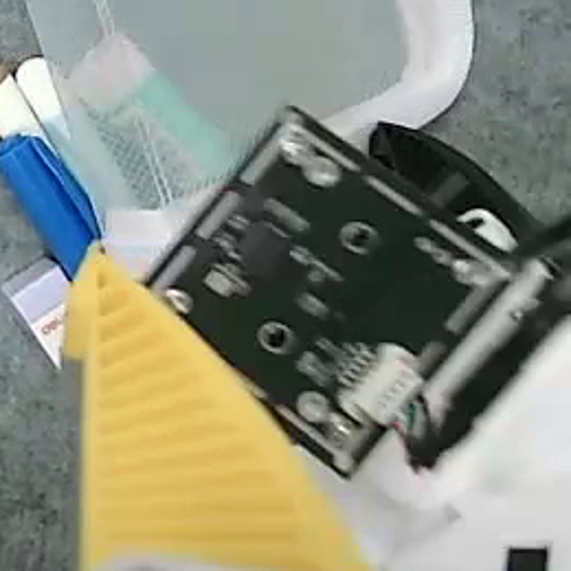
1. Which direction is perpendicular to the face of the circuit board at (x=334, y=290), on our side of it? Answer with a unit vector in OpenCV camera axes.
(0.05, 0.13, -0.99)
